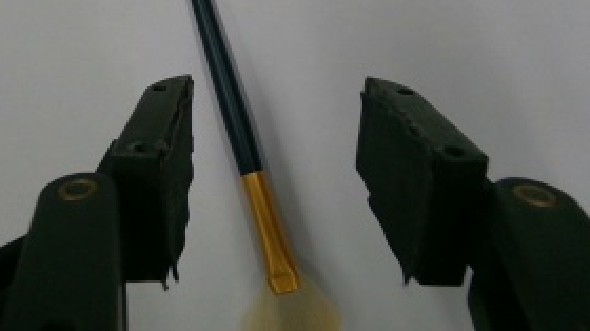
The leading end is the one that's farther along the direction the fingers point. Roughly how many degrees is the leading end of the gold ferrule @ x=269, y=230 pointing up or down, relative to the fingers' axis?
56° up

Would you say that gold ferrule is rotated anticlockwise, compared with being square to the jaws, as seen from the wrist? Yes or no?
yes

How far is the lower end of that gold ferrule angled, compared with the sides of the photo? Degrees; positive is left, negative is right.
-16

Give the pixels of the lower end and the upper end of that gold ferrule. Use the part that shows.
x=287, y=292 and x=253, y=173

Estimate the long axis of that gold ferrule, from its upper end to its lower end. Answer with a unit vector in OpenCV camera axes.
x=0.28, y=0.96, z=-0.05

